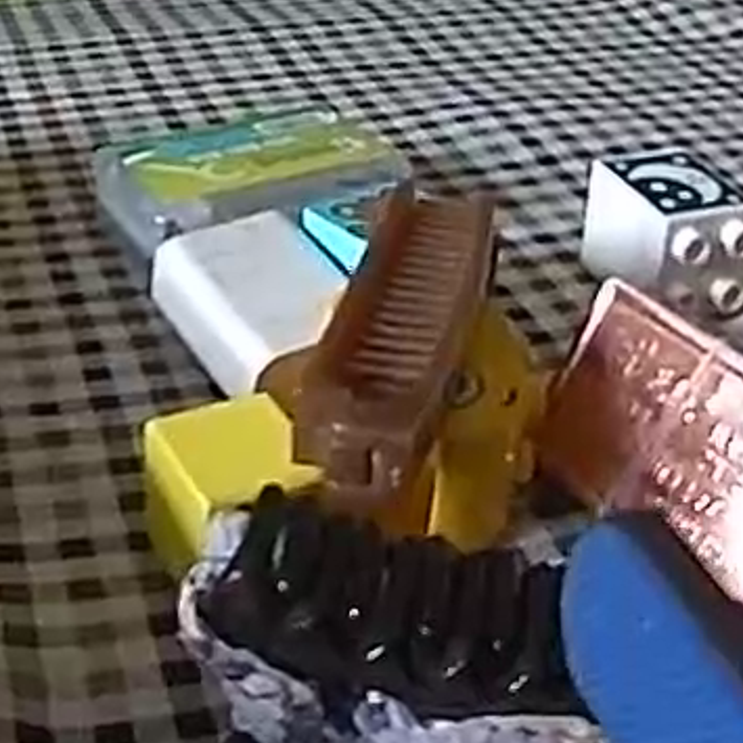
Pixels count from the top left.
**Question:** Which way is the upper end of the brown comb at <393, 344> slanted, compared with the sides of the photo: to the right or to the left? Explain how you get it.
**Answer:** Ends: upper <457, 186>; lower <325, 501>
Result: Right

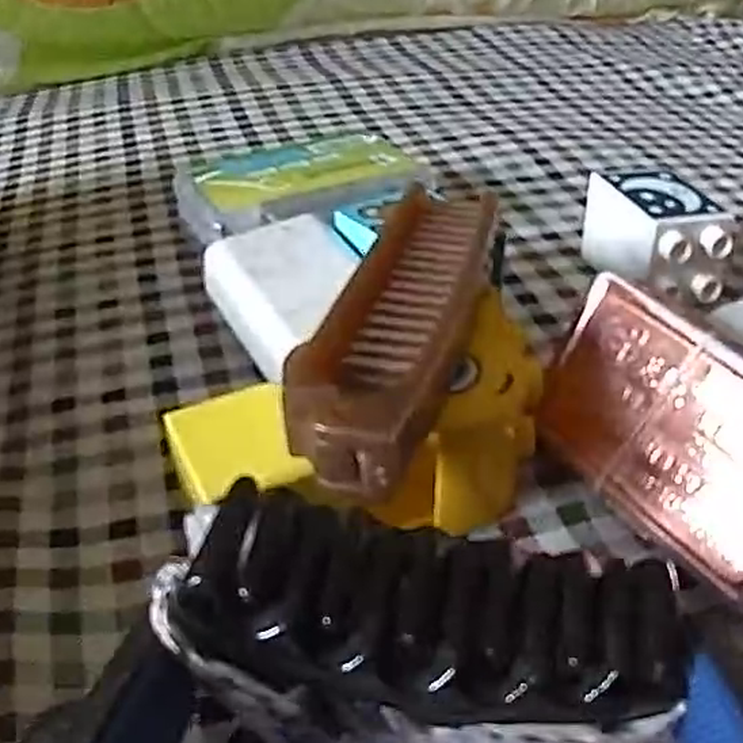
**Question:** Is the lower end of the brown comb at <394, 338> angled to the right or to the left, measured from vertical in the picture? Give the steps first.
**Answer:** Ends: lower <322, 492>; upper <468, 185>
Result: Left

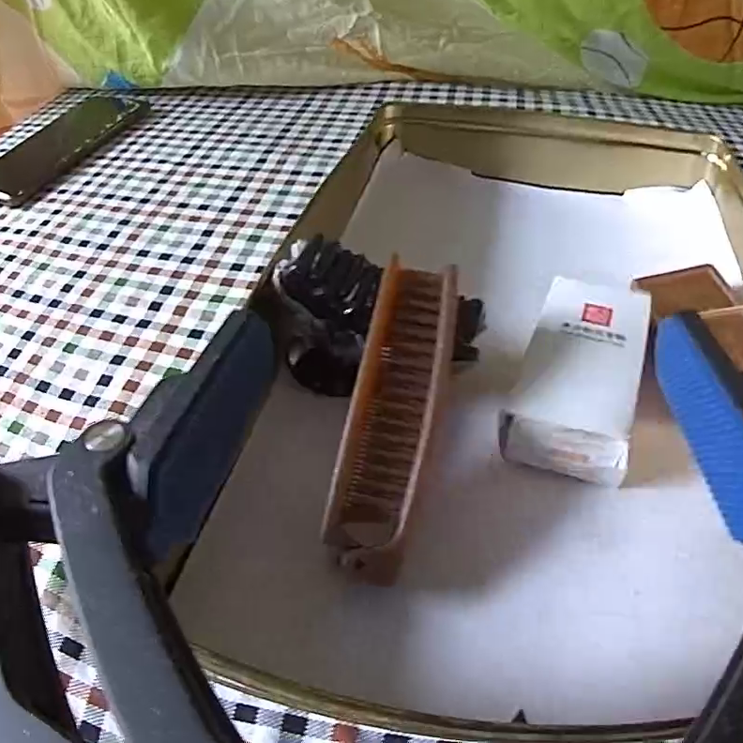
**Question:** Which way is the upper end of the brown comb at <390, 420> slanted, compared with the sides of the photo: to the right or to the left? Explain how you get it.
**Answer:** Ends: upper <428, 260>; lower <354, 578>
Result: Right

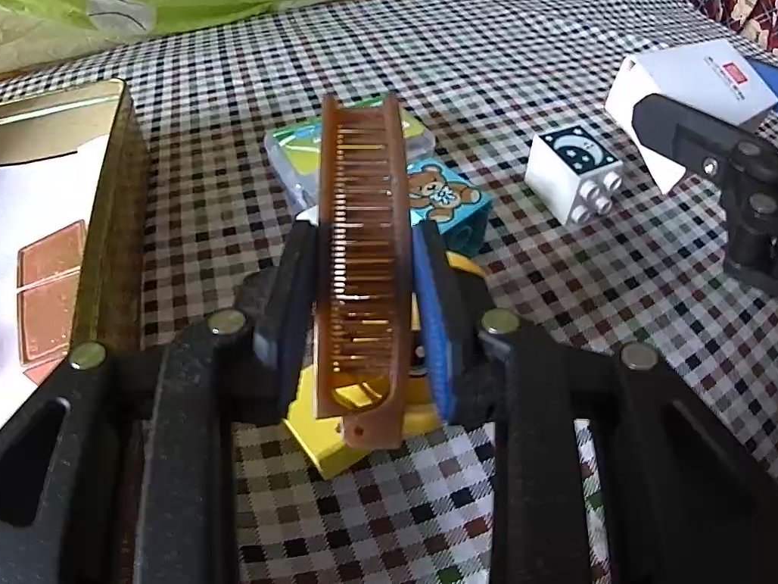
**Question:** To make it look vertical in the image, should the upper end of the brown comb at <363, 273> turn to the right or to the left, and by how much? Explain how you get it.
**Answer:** Ends: upper <363, 96>; lower <363, 448>
Result: 0 degrees

